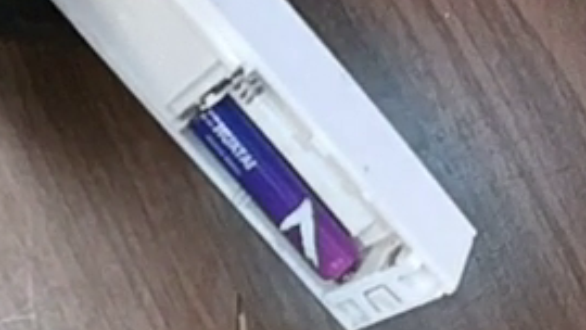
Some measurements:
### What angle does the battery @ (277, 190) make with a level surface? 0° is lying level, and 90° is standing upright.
6 degrees.

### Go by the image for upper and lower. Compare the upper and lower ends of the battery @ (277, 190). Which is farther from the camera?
Lower.

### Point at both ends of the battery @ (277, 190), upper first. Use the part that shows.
(202, 108) and (352, 272)

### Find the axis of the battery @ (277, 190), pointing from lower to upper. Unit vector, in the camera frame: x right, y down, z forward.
[-0.66, -0.73, -0.16]

